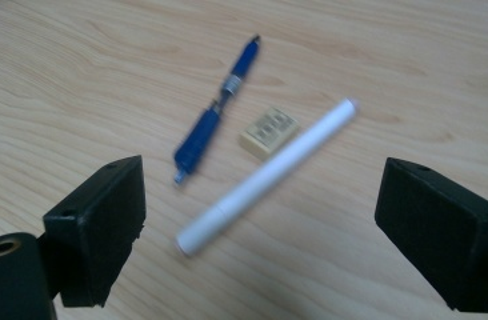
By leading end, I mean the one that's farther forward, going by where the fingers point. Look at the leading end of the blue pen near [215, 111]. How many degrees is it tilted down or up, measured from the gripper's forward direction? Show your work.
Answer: Ends: upper [259, 36]; lower [173, 181]
Axis, lower to upper (right, down, forward): [0.36, -0.77, 0.53]
Fingers: [-0.05, -0.31, 0.95]
Result: 39 degrees up.
